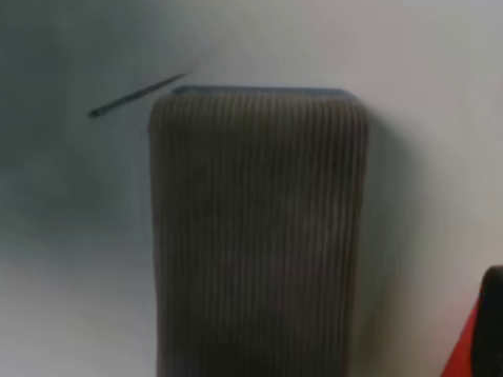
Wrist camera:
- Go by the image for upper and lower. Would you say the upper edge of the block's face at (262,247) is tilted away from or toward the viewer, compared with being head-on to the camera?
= Toward.
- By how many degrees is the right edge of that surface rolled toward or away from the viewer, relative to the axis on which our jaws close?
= Toward by 8°.
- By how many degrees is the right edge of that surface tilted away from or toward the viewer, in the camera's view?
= Toward by 1°.
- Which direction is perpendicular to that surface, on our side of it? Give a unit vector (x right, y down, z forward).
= x=-0.03, y=0.38, z=-0.92
